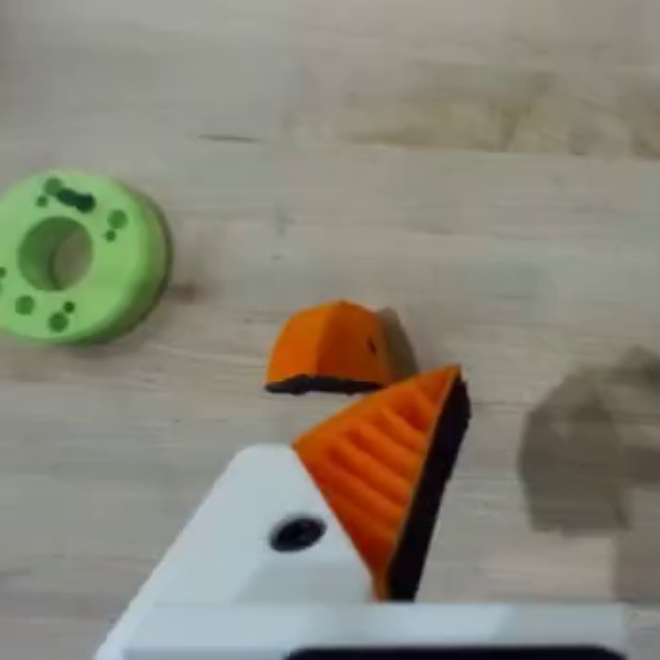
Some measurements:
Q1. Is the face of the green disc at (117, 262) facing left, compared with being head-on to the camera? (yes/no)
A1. yes

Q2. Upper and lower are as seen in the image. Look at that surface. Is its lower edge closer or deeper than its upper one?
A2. closer

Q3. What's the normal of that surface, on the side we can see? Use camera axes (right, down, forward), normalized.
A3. (-0.39, -0.12, -0.91)

